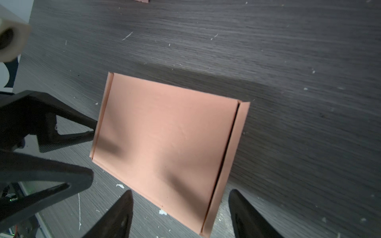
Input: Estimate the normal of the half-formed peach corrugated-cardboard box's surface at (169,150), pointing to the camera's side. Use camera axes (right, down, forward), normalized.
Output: x=-0.35, y=-0.08, z=-0.93
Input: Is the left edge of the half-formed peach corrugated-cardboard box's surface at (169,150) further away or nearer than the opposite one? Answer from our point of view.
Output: Further away.
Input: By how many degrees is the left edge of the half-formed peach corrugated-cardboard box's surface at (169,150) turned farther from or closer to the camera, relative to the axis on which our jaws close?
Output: Farther by 25°.
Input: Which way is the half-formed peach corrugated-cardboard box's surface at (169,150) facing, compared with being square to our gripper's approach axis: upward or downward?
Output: Up.
